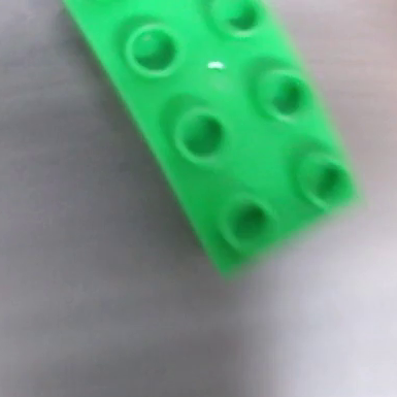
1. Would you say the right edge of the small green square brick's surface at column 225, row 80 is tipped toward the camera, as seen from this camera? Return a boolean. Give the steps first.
Normal (right, down, forward): (0.18, 0.09, -0.98)
Result: False
